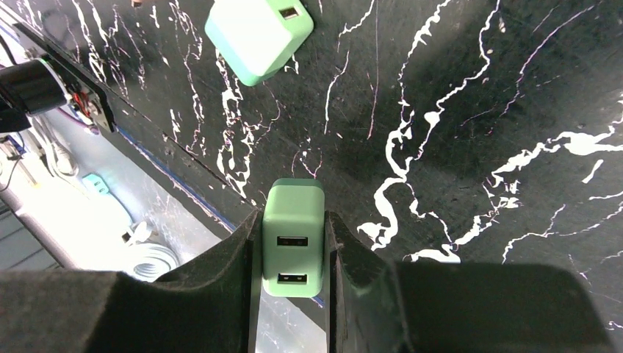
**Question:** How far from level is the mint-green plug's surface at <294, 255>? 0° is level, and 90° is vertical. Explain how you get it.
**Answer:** Normal (right, down, forward): [-0.08, 0.23, -0.97]
Up: [-0.59, 0.53, -0.60]
Result: 41 deg

